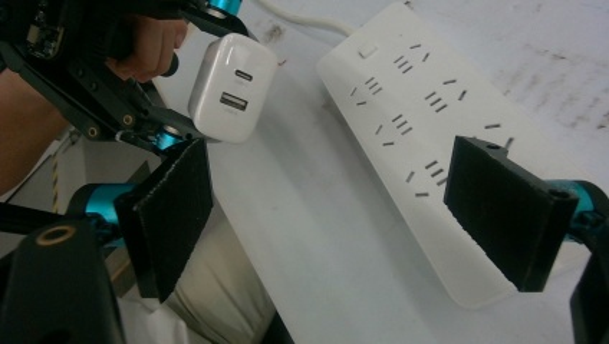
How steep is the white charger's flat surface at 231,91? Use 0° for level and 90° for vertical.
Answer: 64°
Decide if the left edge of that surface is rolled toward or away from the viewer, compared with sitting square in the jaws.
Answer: Toward
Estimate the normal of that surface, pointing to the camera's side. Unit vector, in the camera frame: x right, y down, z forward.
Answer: [0.33, 0.29, -0.90]
